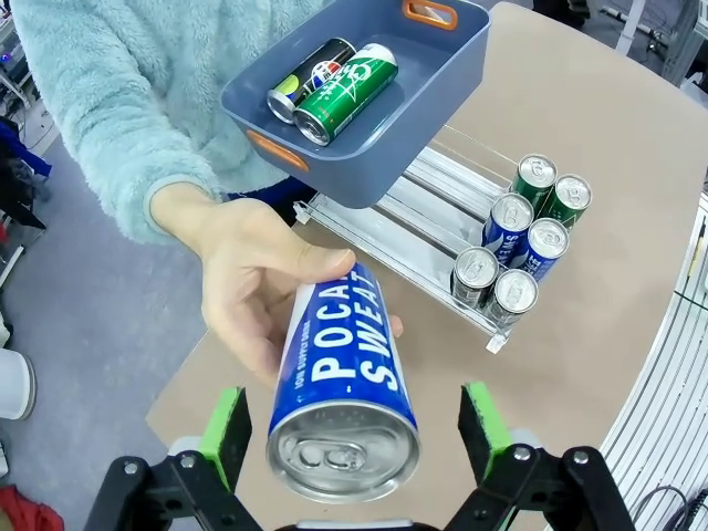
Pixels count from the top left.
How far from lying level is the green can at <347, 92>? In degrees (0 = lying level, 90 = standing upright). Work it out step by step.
Ends: right <391, 51>; left <304, 135>
Axis, left to right (right, down, forward): (0.61, -0.77, 0.18)
Up: (-0.16, -0.32, -0.93)
Result: 1 degree
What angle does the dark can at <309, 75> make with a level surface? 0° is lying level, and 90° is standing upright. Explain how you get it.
Ends: right <348, 41>; left <271, 111>
Axis, left to right (right, down, forward): (0.61, -0.77, 0.20)
Up: (-0.16, -0.32, -0.93)
Result: 2 degrees
